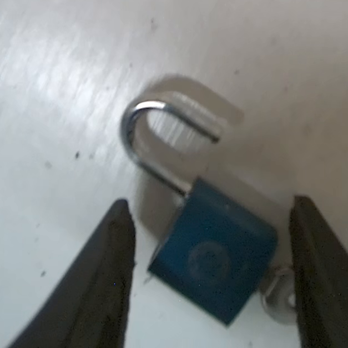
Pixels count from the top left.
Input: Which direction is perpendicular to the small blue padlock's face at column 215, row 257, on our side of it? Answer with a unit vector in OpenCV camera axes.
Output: x=-0.17, y=0.41, z=-0.90
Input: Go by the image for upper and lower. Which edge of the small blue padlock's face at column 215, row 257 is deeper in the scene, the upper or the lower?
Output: lower
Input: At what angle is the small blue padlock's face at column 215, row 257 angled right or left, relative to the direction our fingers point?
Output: 5 degrees left
